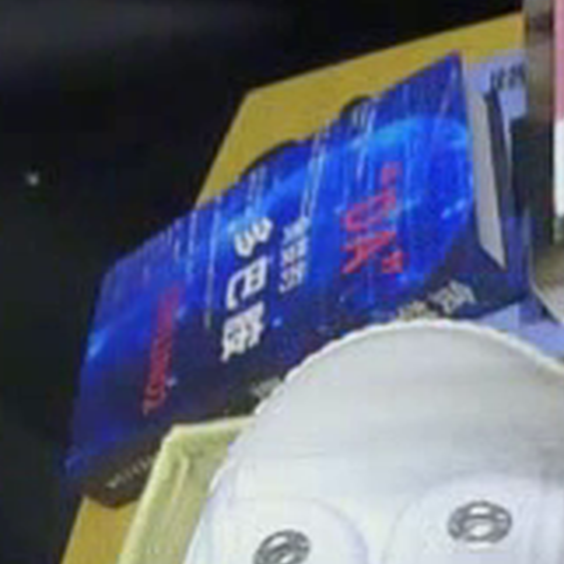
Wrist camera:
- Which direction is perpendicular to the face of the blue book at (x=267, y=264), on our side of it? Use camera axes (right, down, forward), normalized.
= (-0.67, -0.54, -0.51)
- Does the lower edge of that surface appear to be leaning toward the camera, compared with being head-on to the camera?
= Yes.
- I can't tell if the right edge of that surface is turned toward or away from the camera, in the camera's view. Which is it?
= Toward.
